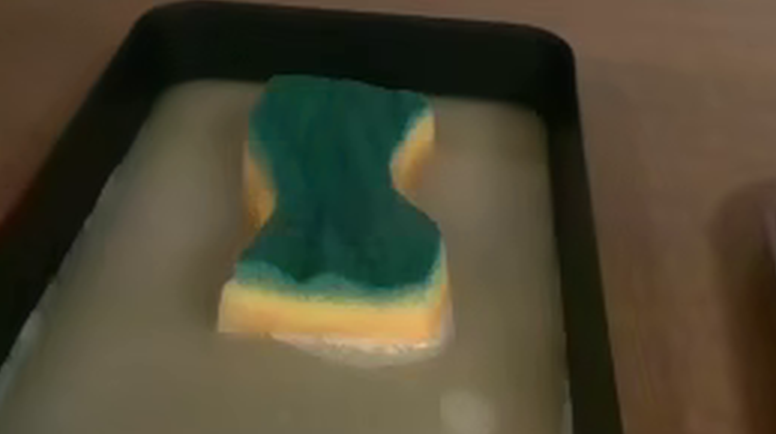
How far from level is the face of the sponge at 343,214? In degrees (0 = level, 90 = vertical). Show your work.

Normal (right, down, forward): [0.03, -0.72, -0.69]
Up: [0.02, -0.77, -0.63]
Result: 5 degrees

